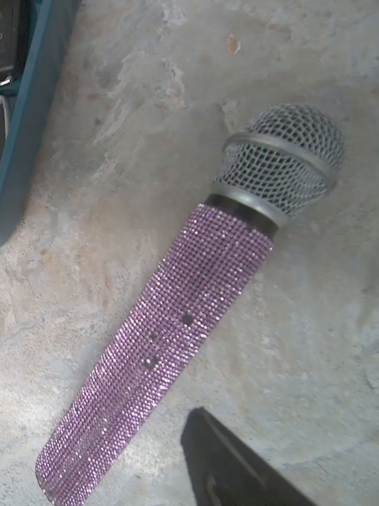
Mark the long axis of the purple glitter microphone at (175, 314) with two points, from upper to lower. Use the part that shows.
(313, 109) and (49, 501)
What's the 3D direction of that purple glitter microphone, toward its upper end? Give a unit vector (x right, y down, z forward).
[0.53, -0.85, -0.01]
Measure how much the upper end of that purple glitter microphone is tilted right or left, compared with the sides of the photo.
right by 34°
